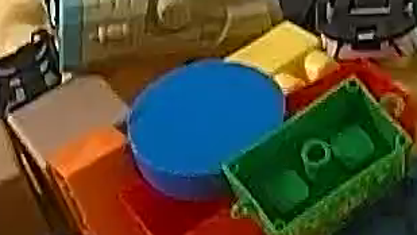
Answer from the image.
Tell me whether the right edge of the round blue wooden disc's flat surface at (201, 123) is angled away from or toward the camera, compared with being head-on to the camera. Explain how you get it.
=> Normal (right, down, forward): (-0.23, -0.70, -0.68)
Result: toward the camera
